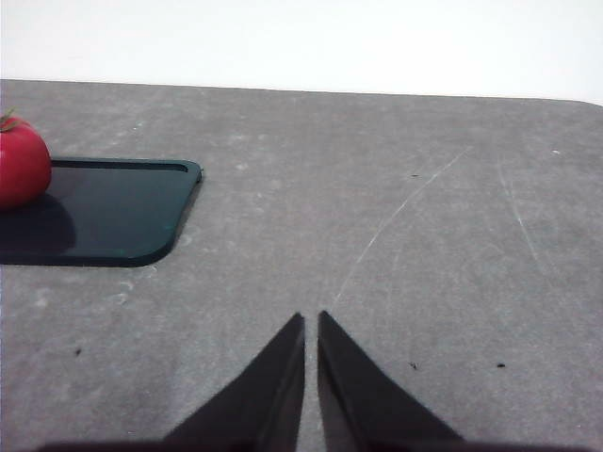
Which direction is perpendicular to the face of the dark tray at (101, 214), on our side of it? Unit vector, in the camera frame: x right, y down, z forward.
[0.02, -0.83, -0.55]
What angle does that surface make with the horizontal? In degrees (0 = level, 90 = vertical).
1°
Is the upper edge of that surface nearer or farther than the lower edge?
farther
